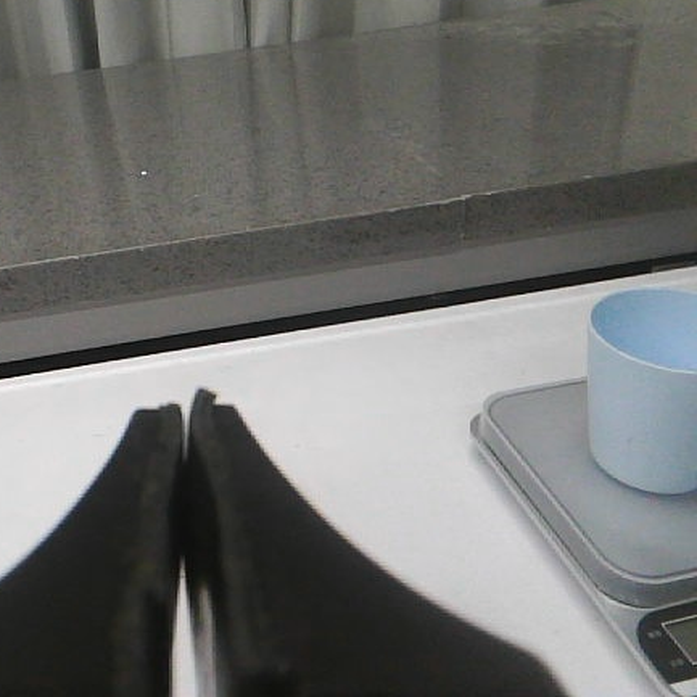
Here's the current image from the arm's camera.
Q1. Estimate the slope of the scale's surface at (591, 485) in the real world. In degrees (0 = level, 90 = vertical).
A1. 3°

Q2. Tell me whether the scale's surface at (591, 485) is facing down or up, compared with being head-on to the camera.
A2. Up

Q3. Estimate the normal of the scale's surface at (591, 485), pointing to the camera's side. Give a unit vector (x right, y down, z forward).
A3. [-0.04, -0.82, -0.57]

